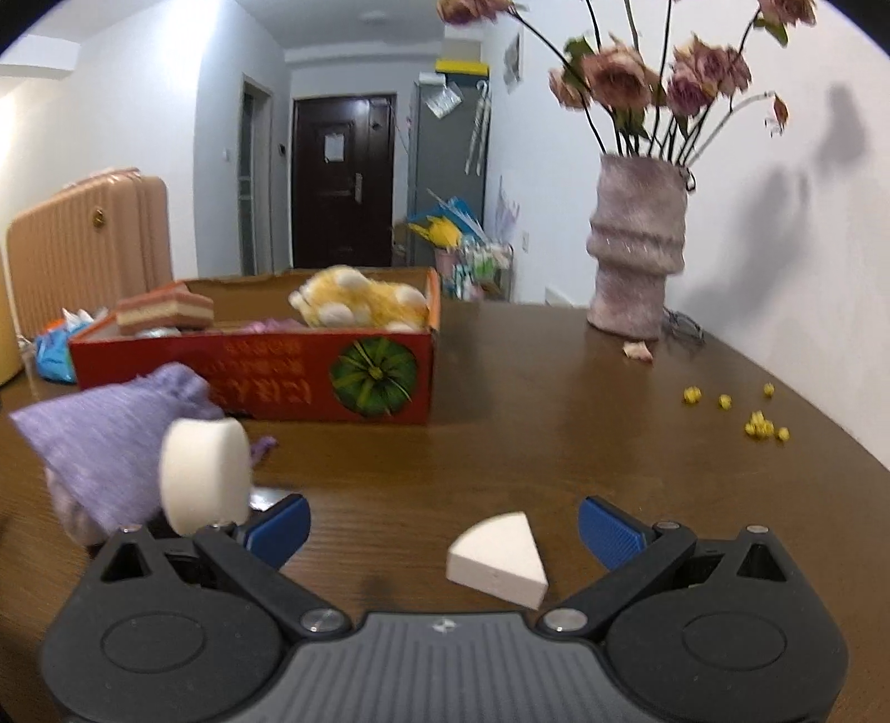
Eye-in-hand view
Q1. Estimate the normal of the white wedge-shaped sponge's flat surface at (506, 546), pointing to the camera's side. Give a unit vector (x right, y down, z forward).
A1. (0.04, -0.91, -0.41)

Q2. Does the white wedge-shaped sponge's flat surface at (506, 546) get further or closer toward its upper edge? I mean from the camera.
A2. further

